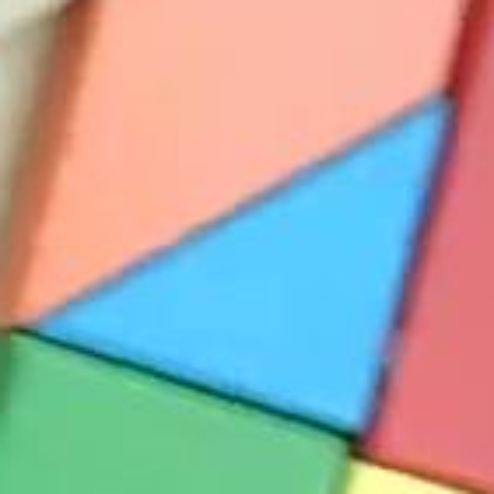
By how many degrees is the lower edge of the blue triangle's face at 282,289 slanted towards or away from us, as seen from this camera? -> 4 degrees towards us
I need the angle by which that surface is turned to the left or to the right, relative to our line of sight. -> 29 degrees to the right
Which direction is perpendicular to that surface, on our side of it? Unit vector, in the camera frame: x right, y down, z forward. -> x=0.47, y=-0.08, z=-0.88
